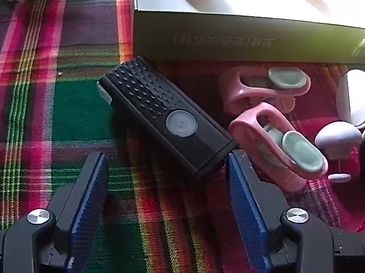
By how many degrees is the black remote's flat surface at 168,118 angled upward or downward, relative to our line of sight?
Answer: Upward by 30 degrees.
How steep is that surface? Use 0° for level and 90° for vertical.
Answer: 6 degrees.
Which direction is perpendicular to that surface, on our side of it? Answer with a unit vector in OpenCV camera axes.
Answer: (0.05, -0.44, -0.90)
